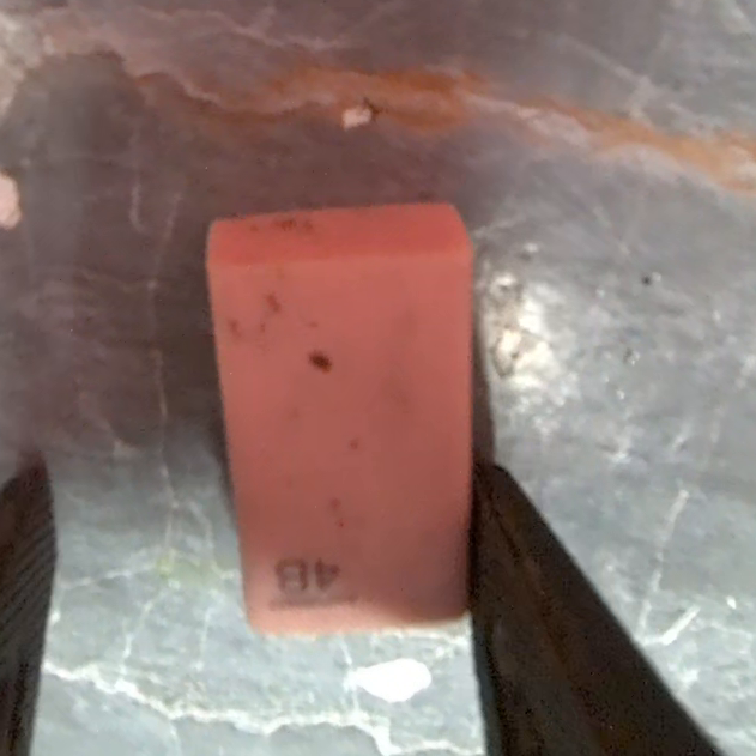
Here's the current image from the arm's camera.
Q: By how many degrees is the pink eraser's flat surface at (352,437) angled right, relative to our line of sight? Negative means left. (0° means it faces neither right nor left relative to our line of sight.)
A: 9
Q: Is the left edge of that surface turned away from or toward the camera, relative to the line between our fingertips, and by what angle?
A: 1 deg toward the camera
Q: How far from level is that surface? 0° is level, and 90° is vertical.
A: 2 deg
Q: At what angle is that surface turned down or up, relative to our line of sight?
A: 41 deg down
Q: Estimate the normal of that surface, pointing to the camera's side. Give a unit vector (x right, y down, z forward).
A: [0.15, 0.61, -0.78]
